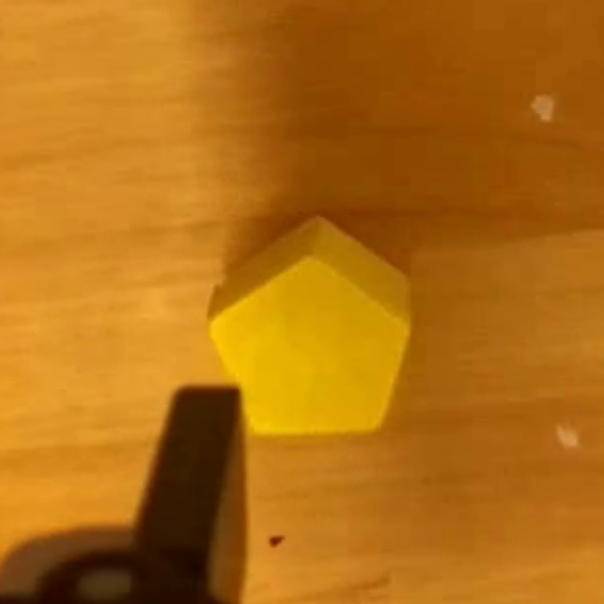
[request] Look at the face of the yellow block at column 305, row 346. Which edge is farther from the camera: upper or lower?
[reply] The lower edge
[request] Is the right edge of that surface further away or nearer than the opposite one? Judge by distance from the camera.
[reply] Nearer
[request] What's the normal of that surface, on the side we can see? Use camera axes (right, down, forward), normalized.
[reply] (-0.15, 0.11, -0.98)
